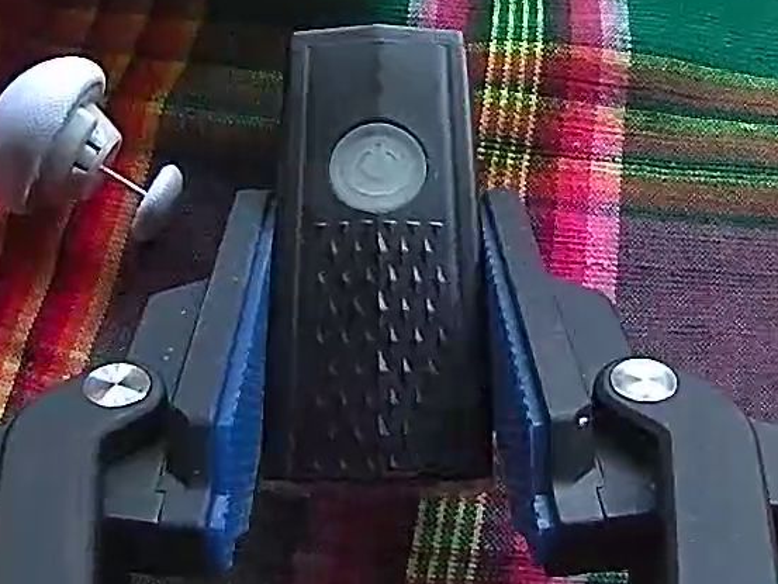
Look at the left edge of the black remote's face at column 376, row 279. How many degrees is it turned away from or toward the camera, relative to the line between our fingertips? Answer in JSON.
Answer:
{"direction": "away", "degrees": 1}
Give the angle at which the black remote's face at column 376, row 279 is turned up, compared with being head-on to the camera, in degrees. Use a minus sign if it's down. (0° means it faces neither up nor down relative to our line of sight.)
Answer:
15
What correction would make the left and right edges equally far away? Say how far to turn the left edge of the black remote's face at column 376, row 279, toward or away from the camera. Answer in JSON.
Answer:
{"turn": "none", "degrees": 0}
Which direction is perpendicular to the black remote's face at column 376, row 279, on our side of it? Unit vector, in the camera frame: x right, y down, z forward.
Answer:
[0.01, -0.25, -0.97]
